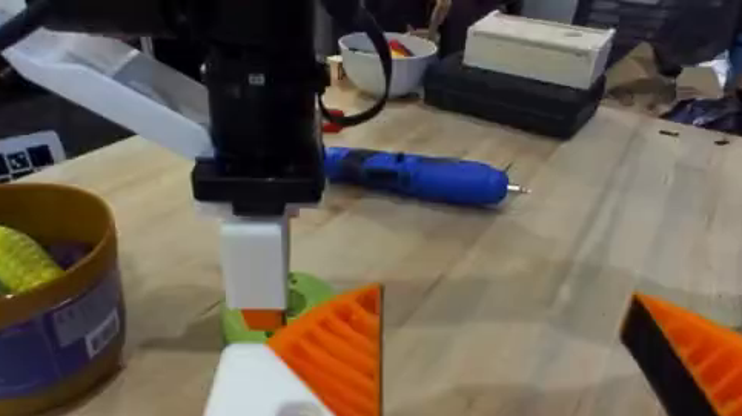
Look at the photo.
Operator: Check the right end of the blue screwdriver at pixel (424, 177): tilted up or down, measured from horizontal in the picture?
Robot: down
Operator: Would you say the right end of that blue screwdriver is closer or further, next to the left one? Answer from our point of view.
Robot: closer
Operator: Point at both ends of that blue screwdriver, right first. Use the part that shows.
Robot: (527, 193) and (324, 162)
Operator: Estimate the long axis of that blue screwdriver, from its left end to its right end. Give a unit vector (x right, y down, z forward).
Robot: [0.96, 0.16, -0.23]
